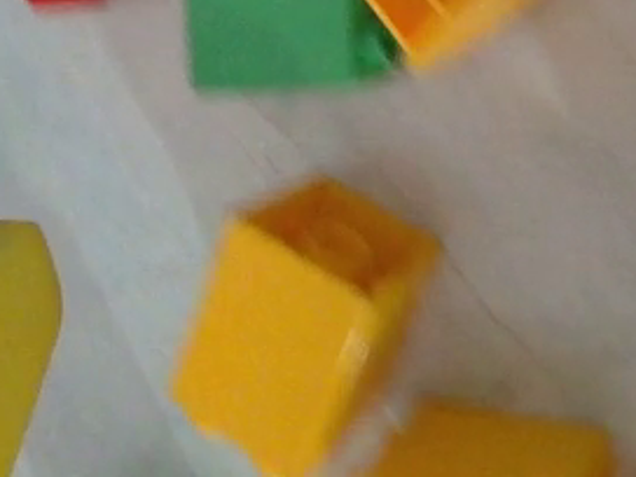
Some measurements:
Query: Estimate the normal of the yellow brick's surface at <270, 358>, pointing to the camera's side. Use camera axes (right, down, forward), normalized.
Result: [-0.50, 0.27, -0.82]
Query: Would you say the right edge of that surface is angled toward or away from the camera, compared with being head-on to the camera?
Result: Toward.
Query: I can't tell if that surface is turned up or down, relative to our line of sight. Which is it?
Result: Down.
